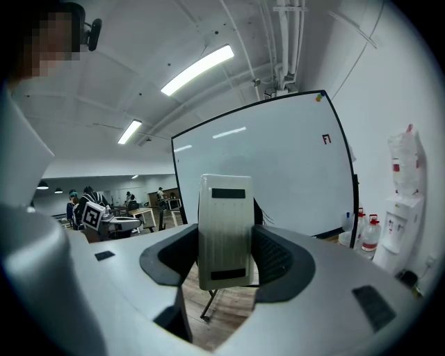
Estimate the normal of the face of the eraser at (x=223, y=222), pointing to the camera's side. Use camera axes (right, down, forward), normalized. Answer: [0.16, -0.16, -0.97]
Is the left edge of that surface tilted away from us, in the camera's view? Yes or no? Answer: No
